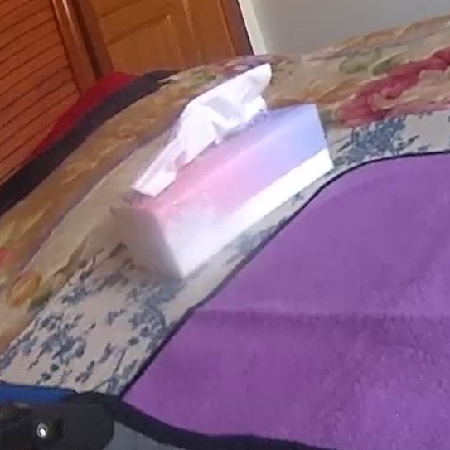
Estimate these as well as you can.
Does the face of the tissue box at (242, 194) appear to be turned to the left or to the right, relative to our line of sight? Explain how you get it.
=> Normal (right, down, forward): [0.51, 0.03, -0.86]
Result: Right
